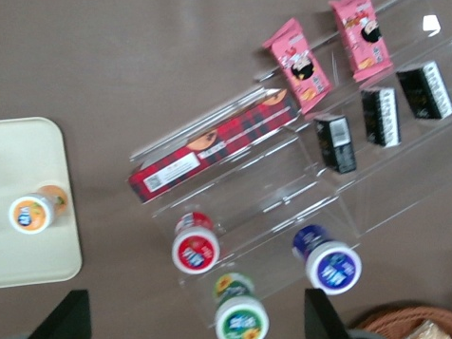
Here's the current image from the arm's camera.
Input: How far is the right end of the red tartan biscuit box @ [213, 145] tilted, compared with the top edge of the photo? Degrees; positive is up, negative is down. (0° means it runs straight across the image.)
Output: 30
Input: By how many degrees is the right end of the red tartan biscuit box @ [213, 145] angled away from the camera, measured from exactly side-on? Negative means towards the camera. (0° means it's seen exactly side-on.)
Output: 0
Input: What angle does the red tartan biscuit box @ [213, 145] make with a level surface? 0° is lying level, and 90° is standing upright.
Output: 0 degrees
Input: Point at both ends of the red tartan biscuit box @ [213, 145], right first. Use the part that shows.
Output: [293, 99] and [134, 192]
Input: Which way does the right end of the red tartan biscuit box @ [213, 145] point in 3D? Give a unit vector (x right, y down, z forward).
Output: x=0.86, y=-0.50, z=0.00
